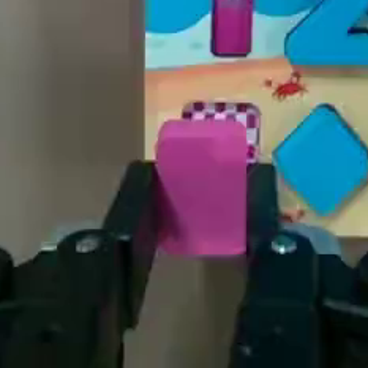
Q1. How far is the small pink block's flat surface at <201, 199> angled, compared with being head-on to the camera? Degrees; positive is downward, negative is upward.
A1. 24

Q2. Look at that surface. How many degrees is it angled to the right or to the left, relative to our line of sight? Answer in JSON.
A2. {"direction": "left", "degrees": 1}

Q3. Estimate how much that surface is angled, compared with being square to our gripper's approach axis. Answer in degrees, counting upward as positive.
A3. 1

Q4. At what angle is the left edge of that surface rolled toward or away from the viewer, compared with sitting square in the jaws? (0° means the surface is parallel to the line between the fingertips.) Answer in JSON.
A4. {"direction": "toward", "degrees": 4}

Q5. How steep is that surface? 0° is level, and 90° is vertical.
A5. 2°.

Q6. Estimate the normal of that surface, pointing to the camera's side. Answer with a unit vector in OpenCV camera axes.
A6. [-0.04, 0.39, -0.92]

